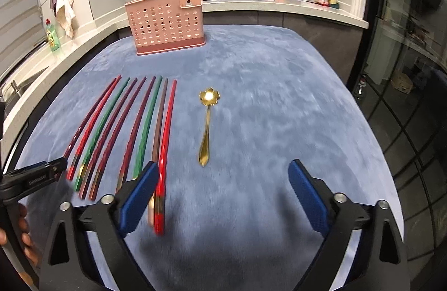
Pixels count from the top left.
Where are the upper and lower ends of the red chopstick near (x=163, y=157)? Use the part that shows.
(x=175, y=80) and (x=159, y=235)
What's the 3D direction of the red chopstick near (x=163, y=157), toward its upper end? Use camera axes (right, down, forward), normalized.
x=-0.11, y=-0.81, z=0.58
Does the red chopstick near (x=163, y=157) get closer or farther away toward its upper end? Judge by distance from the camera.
farther away
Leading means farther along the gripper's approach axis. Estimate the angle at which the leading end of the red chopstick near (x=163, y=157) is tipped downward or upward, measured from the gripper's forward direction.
up by 30 deg
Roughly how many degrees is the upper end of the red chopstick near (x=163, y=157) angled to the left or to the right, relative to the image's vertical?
right by 6 deg
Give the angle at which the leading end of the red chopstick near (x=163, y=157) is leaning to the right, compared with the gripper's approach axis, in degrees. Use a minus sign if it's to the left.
-7
